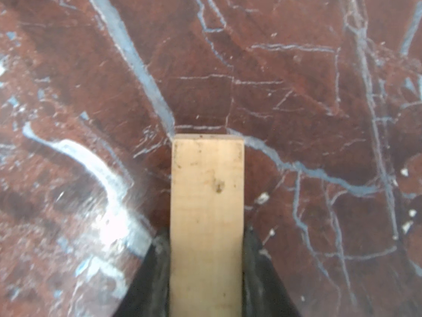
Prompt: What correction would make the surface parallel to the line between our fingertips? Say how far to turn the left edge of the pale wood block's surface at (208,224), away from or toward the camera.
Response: Turn it away from the camera by 2°.

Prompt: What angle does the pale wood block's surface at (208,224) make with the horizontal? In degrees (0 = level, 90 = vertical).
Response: 5°.

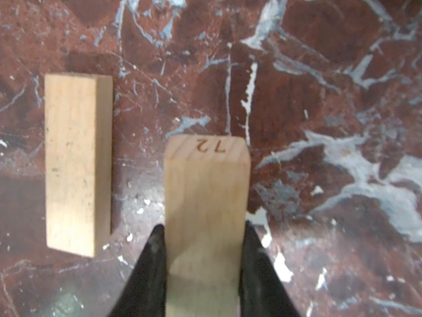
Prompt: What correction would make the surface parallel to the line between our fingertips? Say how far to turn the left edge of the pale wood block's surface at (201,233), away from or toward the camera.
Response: Turn it toward the camera by 5°.

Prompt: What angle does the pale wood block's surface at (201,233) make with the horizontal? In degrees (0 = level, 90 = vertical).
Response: 10°.

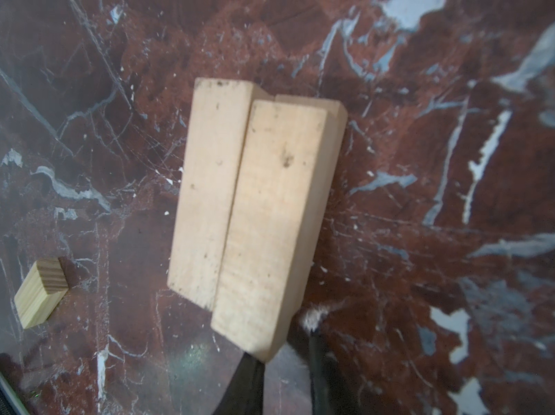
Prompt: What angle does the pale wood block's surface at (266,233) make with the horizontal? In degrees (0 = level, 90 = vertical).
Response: 3°.

